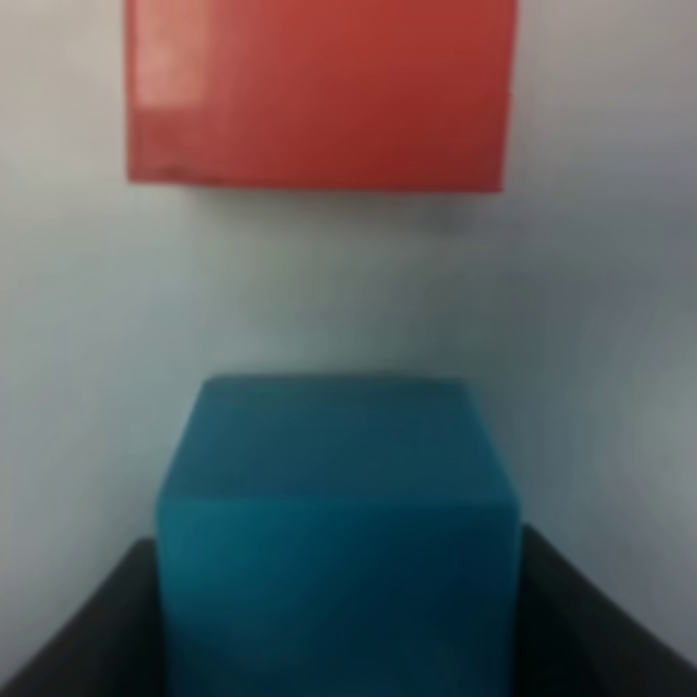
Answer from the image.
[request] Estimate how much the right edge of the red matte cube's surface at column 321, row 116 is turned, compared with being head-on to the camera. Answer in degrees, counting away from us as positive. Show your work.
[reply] Normal (right, down, forward): (0.15, 0.17, -0.97)
Result: 7
